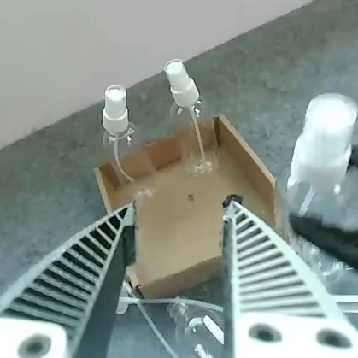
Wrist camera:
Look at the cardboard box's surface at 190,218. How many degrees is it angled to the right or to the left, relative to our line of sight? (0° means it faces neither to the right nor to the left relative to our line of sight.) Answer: 11° left.
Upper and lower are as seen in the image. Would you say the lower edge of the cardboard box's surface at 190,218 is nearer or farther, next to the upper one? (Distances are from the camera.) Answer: Nearer.
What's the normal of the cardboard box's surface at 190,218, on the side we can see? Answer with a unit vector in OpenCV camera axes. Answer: [-0.20, -0.57, -0.80]
